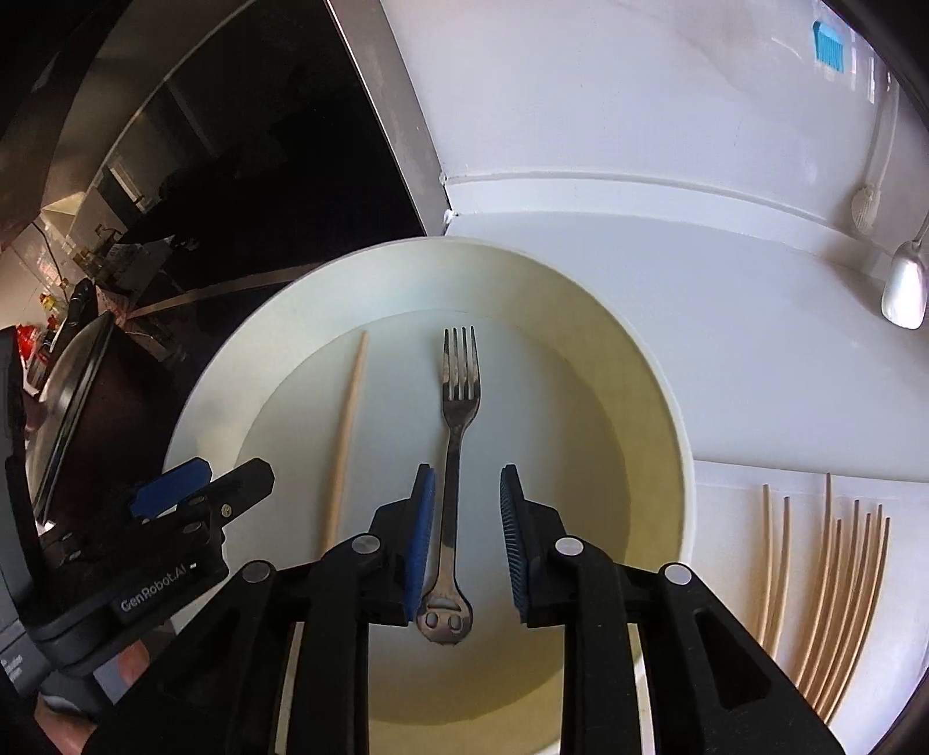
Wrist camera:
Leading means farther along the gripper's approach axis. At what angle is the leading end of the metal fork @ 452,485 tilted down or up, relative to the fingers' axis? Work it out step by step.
Ends: upper 463,326; lower 443,643
Axis, lower to upper (right, down, forward): [0.05, -0.87, 0.49]
Fingers: [0.01, -0.21, 0.98]
Result: Up by 49 degrees

